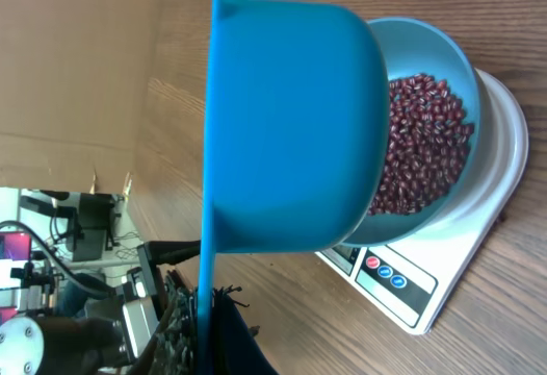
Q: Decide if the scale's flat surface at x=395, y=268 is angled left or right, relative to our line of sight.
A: left
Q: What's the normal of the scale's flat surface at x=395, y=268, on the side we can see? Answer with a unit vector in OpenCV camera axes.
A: (-0.78, 0.04, -0.62)
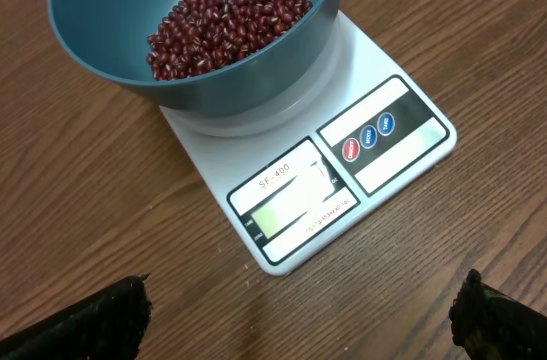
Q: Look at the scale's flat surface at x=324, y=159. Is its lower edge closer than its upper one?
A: yes
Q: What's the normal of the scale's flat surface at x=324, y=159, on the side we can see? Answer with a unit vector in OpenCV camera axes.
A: (-0.19, -0.23, -0.95)
